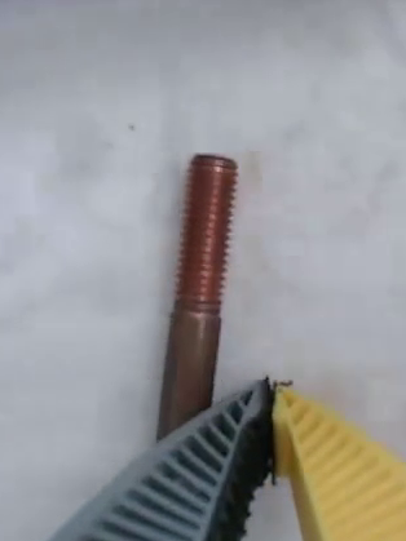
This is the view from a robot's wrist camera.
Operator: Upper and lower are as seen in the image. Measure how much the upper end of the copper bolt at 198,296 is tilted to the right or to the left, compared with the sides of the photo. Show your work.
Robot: Ends: upper 213,155; lower 183,438
Result: to the right by 6 deg
